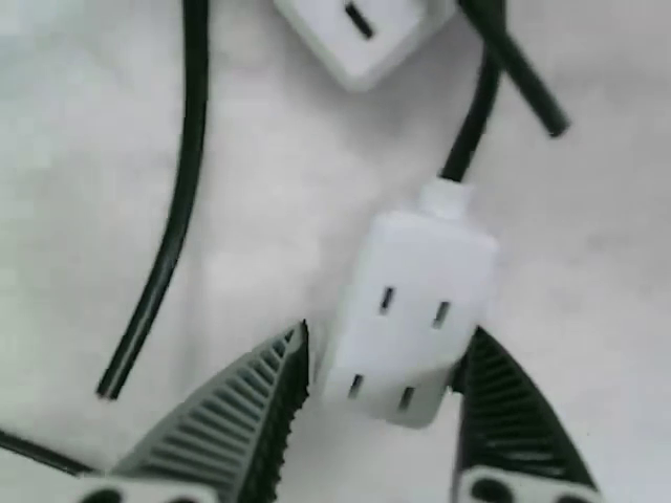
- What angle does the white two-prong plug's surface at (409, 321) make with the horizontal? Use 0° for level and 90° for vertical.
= 3 degrees
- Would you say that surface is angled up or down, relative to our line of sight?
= Down
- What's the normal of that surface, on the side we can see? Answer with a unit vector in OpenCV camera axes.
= [-0.05, 0.30, -0.95]
